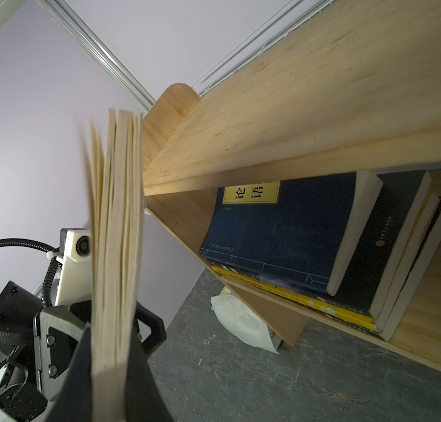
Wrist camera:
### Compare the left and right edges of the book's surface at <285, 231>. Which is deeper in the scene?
Left

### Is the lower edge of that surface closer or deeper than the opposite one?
Closer

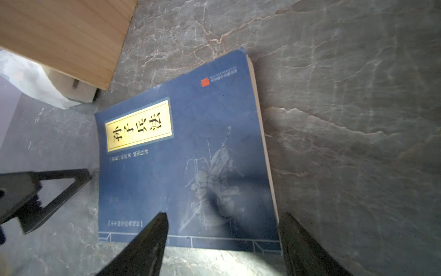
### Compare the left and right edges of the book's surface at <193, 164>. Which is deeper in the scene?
Left

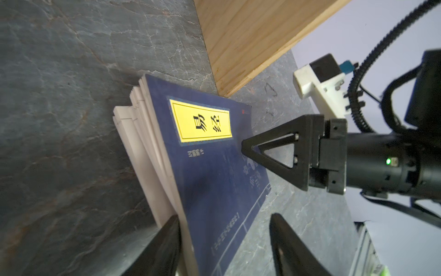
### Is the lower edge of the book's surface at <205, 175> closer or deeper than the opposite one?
Closer

